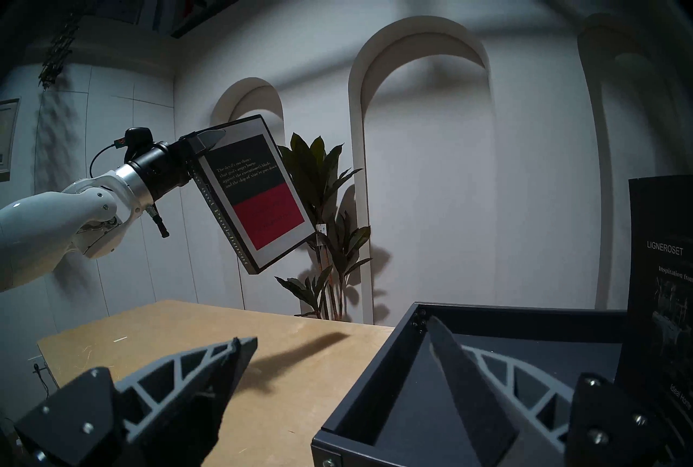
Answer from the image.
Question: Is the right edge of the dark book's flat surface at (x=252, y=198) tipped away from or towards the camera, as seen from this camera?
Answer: Away from the camera

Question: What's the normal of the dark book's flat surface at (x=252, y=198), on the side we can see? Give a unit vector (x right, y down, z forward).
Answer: x=0.69, y=-0.14, z=-0.71

